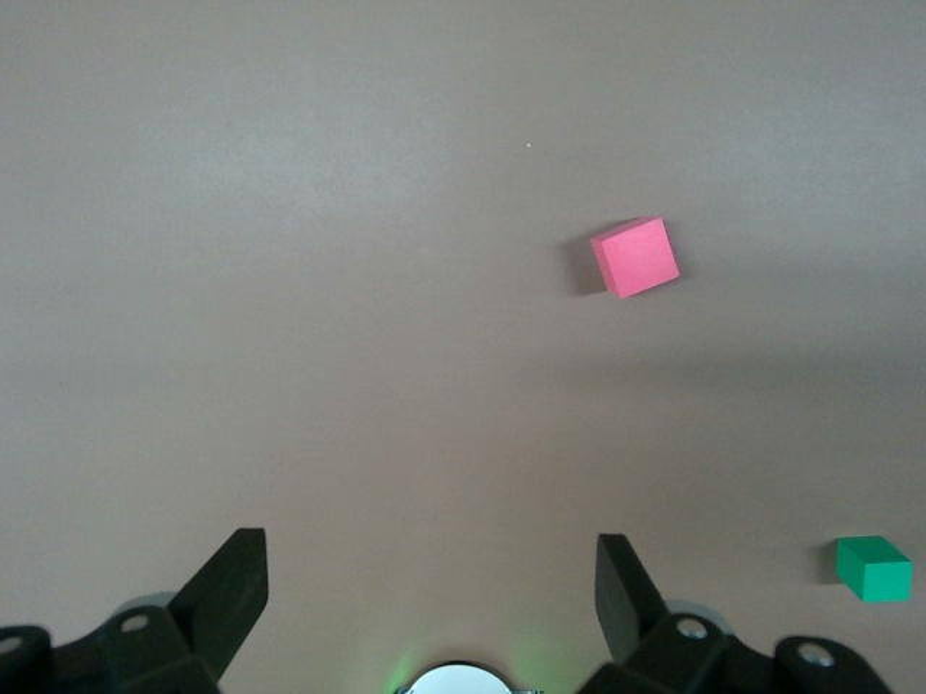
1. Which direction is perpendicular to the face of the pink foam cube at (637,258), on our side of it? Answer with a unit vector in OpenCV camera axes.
(-0.08, 0.22, -0.97)
